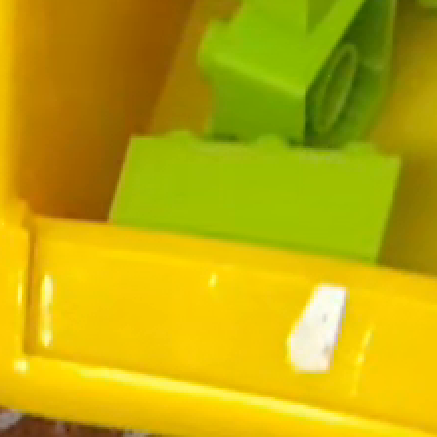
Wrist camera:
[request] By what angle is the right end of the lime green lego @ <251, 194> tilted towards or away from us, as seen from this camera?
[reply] towards by 10 deg
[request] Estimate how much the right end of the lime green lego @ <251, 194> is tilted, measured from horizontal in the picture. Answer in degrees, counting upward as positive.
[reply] -8
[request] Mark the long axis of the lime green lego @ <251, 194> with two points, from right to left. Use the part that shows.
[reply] <391, 213> and <114, 176>
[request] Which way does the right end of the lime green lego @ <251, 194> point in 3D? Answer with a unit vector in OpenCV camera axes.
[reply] (0.97, 0.16, -0.19)
